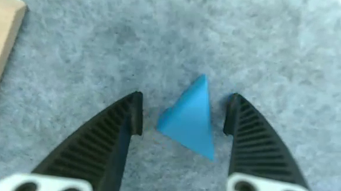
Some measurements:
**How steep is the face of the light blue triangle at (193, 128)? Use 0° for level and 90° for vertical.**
2°

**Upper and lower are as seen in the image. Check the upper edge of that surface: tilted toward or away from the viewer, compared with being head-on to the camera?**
toward

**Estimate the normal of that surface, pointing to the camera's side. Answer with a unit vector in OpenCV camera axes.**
(0.00, 0.61, -0.79)

